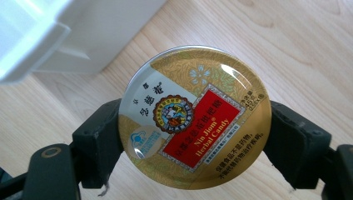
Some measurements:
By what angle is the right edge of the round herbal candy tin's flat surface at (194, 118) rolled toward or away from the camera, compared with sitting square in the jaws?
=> 0°
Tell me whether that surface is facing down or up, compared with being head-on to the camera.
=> down
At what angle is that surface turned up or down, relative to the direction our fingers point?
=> up by 2°
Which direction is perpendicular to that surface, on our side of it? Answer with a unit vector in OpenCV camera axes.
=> [0.01, 0.27, -0.96]
